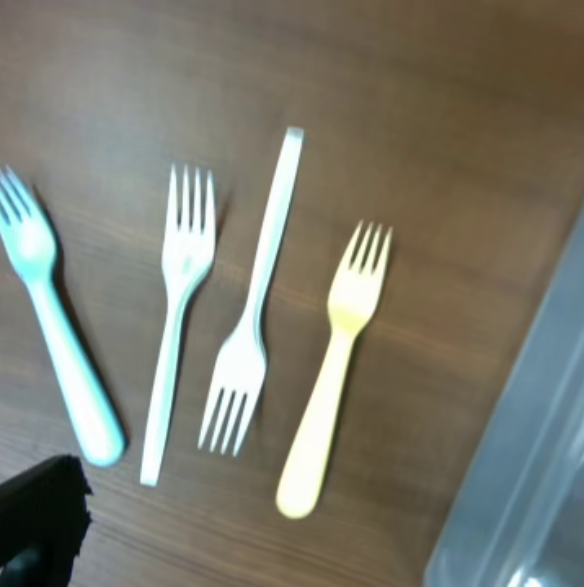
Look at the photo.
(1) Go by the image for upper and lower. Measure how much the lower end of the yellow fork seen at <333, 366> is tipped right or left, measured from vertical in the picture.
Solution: 15 deg left.
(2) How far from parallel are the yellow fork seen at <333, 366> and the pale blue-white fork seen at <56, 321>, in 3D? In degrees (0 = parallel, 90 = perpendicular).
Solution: 35 deg.
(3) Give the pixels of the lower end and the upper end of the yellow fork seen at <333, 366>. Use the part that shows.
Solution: <292, 518> and <371, 223>
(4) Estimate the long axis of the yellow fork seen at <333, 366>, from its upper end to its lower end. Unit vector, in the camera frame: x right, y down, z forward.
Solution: [-0.26, 0.97, 0.03]
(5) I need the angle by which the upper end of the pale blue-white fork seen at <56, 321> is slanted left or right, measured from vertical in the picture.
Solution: 20 deg left.
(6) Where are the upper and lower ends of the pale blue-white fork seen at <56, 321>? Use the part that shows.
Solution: <1, 168> and <108, 465>
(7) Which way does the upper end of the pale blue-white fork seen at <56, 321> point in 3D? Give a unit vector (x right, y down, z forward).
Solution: [-0.34, -0.94, 0.03]
